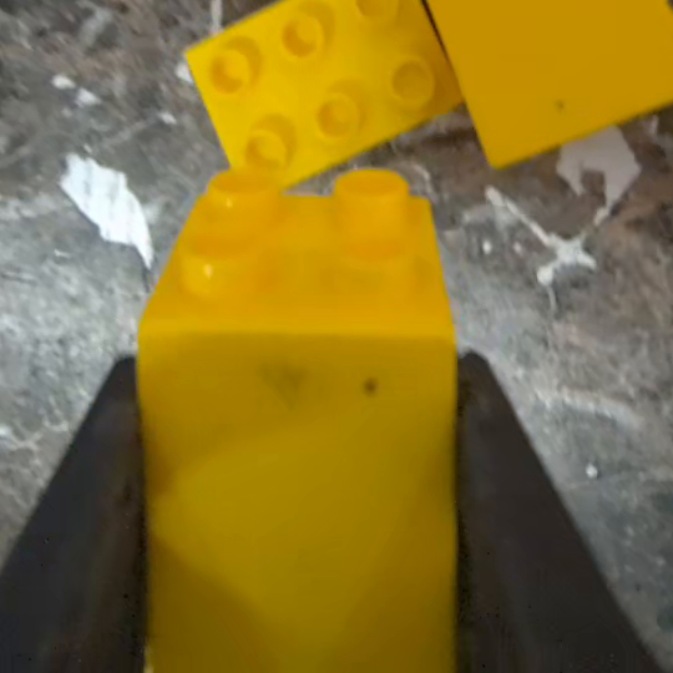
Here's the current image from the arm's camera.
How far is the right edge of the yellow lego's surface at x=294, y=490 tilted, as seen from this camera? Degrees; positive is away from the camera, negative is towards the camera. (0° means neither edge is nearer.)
-4
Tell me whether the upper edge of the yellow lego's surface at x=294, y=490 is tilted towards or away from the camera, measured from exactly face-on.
towards the camera
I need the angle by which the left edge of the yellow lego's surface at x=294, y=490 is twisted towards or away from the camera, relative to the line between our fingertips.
away from the camera by 4°
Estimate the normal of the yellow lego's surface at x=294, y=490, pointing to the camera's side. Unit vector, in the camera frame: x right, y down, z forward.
[-0.01, 0.41, -0.91]
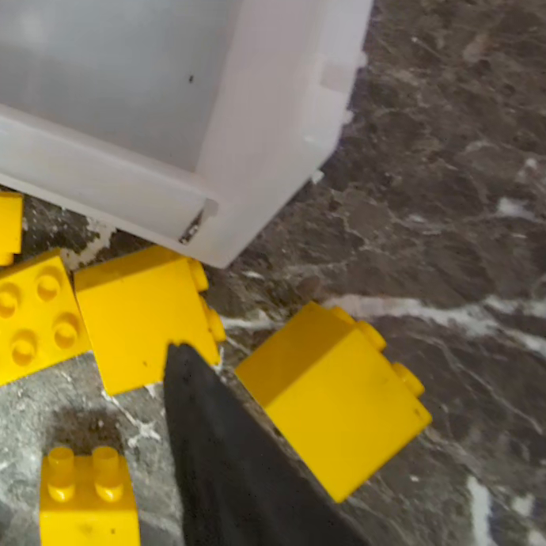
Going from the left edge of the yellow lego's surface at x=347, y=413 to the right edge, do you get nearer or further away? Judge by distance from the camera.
further away
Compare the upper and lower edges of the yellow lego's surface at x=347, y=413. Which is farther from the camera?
the lower edge
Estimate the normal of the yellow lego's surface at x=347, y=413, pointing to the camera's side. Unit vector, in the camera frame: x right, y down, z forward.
[0.33, 0.17, -0.93]
